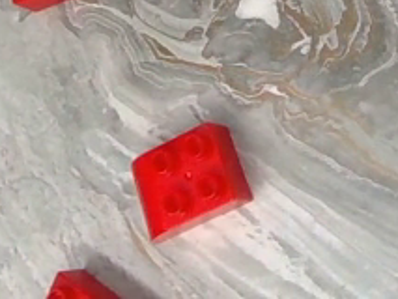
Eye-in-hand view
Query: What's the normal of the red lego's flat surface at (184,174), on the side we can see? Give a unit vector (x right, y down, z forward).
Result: x=-0.44, y=0.04, z=-0.90
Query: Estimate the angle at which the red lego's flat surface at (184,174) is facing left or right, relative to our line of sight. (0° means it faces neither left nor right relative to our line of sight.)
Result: 27° left
